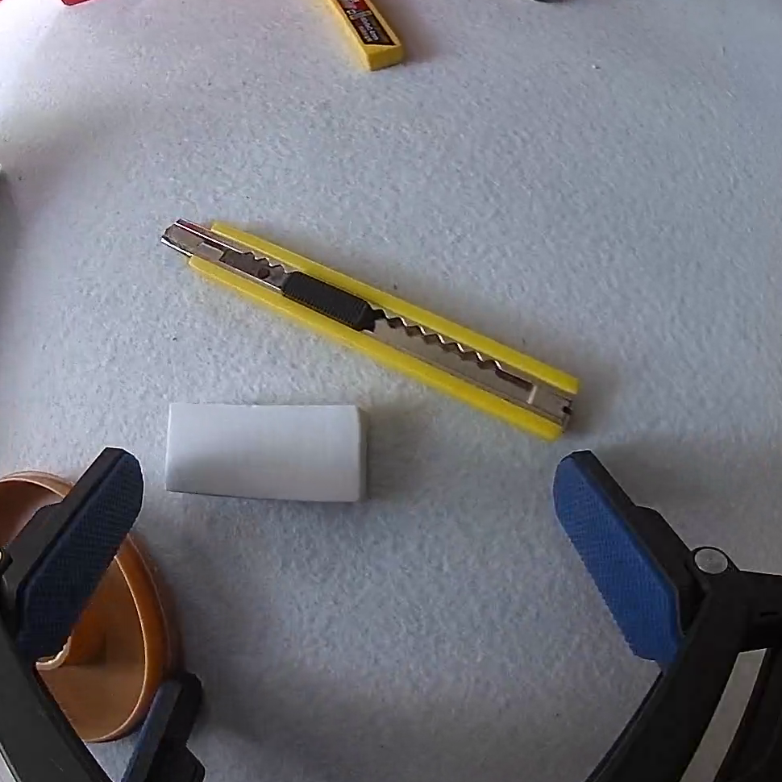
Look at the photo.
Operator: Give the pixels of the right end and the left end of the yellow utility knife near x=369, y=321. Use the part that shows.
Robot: x=571, y=415 and x=166, y=227
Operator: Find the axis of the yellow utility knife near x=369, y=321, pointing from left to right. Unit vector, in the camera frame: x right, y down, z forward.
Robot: (0.89, 0.44, -0.14)
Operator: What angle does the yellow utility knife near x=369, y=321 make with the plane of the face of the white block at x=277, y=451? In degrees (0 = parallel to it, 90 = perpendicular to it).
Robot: 0°
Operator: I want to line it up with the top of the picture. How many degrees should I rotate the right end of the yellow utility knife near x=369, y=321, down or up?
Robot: turn it up by 25°
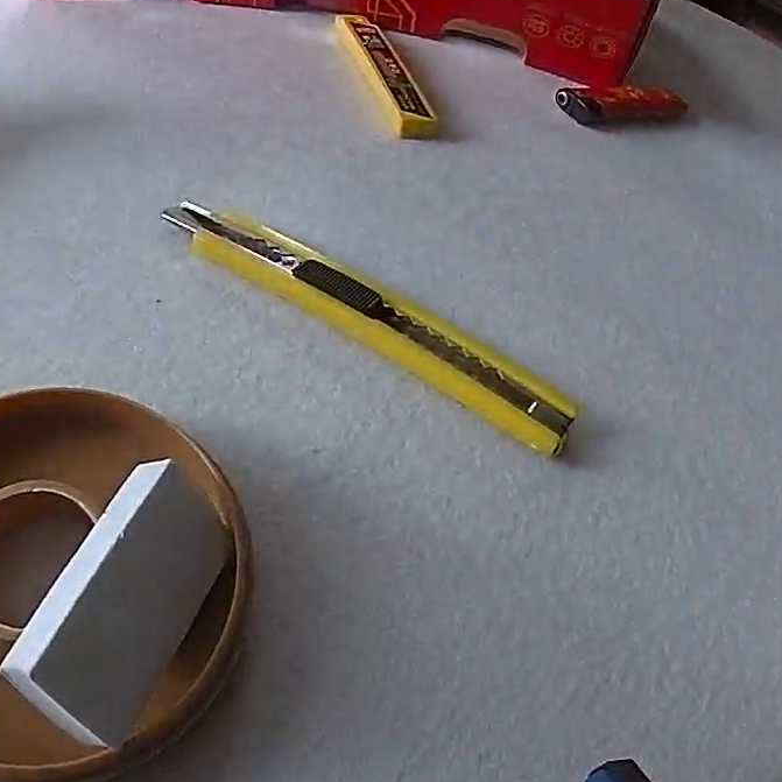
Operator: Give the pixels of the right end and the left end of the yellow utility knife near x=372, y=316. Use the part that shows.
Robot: x=570, y=442 and x=166, y=206
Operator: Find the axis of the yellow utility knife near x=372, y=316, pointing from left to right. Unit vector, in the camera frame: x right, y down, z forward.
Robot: (0.83, 0.52, -0.22)
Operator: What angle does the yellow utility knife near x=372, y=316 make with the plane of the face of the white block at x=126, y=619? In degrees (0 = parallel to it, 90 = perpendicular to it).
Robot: 45°
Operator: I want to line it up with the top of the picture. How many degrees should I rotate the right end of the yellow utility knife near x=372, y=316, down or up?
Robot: turn it up by 30°
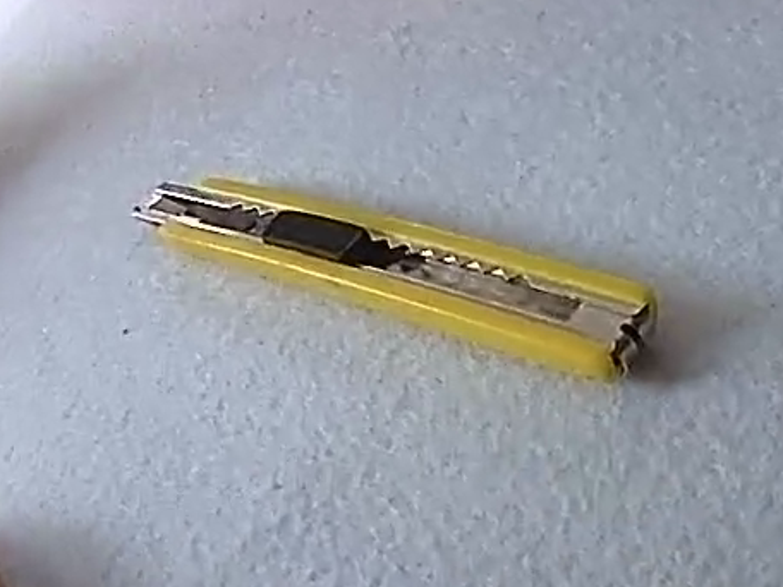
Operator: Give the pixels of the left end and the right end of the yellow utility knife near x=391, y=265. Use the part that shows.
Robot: x=139, y=195 and x=644, y=344
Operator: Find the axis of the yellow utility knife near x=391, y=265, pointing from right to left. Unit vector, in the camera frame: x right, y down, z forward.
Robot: (-0.74, -0.24, 0.63)
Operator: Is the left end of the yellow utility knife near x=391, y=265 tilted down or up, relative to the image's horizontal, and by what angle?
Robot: up by 16°
